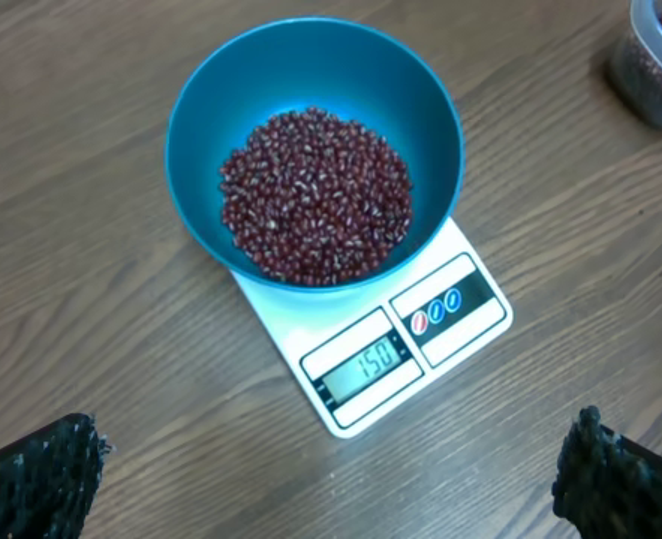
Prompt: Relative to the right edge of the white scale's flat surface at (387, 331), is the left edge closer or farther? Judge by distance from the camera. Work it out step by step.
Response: Normal (right, down, forward): (0.09, -0.15, -0.98)
Result: closer

